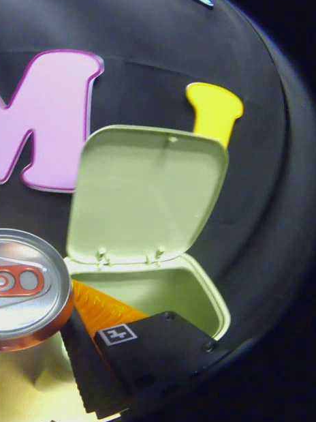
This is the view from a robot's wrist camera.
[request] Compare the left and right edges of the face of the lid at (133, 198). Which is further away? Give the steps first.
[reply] Normal (right, down, forward): x=0.38, y=0.54, z=-0.75
Result: Right.
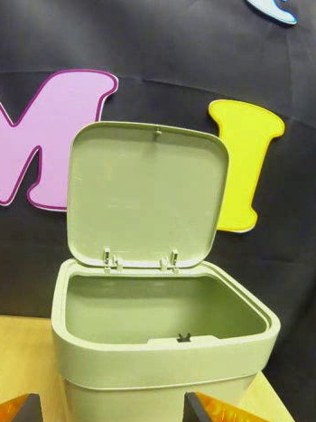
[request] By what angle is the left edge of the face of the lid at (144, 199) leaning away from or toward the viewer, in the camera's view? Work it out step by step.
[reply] Normal (right, down, forward): x=0.23, y=0.26, z=-0.94
Result: Toward by 11°.
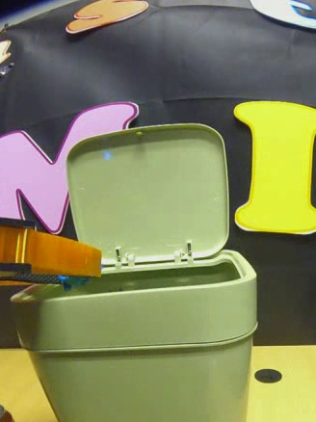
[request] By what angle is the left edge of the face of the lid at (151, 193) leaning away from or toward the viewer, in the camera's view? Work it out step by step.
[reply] Normal (right, down, forward): x=-0.14, y=0.07, z=-0.99
Result: Away by 9°.
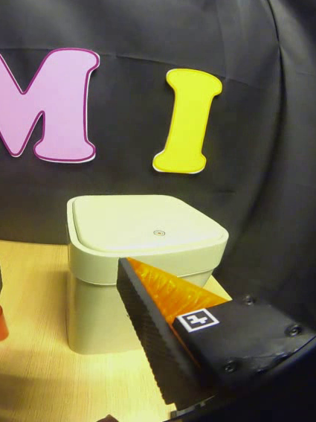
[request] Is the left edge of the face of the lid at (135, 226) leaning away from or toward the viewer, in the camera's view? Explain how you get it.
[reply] Normal (right, down, forward): x=0.13, y=-0.92, z=-0.36
Result: Toward.
